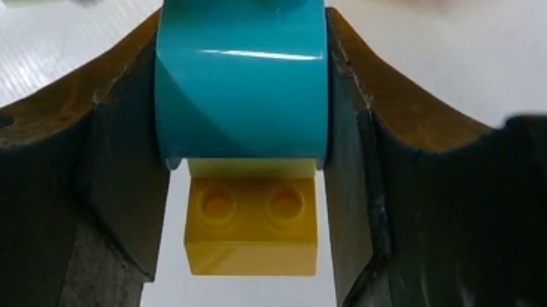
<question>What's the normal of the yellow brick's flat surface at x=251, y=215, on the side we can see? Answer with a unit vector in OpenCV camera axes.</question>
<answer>(-0.05, -0.23, -0.97)</answer>
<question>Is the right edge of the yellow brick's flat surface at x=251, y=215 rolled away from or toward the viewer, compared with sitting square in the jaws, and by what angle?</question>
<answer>2° toward the viewer</answer>
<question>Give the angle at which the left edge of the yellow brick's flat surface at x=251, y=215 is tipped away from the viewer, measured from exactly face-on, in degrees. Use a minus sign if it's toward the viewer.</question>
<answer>5</answer>
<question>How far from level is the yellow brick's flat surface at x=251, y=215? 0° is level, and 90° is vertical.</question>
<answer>17°</answer>
